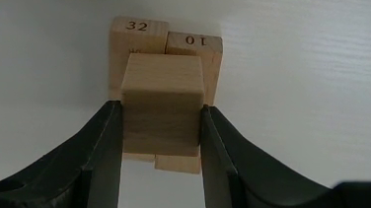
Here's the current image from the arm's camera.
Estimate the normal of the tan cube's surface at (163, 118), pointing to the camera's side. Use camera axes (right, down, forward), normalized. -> (0.03, 0.52, -0.85)
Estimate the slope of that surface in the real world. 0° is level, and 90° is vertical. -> 7 degrees
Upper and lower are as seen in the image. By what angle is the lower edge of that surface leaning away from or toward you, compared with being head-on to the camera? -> 34 degrees away
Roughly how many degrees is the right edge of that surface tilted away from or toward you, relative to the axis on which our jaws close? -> 1 degree toward
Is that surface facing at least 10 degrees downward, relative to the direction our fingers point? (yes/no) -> No
